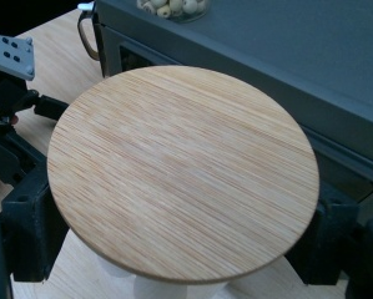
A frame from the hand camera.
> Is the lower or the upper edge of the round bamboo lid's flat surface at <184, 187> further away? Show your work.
Normal (right, down, forward): [0.14, -0.56, -0.82]
Result: Upper
